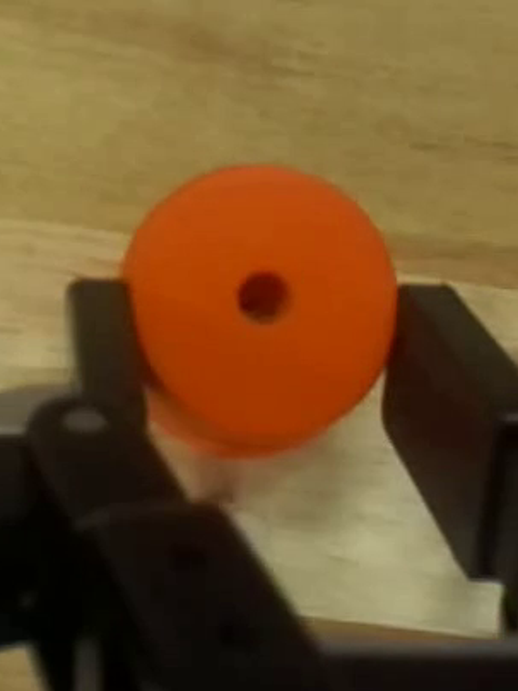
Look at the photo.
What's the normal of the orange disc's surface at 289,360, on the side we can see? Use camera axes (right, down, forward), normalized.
(0.11, -0.06, -0.99)
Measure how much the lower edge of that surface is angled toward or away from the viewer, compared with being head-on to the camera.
3° toward
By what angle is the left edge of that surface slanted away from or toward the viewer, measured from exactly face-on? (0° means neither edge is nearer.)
8° toward
